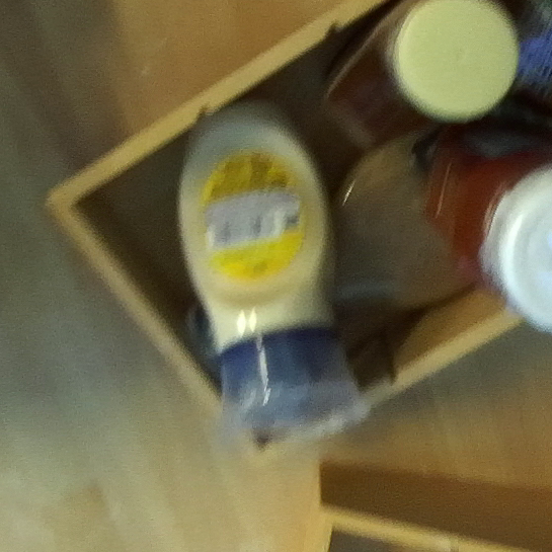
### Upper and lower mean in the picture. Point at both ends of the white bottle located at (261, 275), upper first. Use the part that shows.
(227, 105) and (294, 442)

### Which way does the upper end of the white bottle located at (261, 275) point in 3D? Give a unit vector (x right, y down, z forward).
(-0.18, -0.91, 0.38)

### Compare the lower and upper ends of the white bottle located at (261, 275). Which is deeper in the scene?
the upper end

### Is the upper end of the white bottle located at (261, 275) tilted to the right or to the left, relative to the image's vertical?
to the left

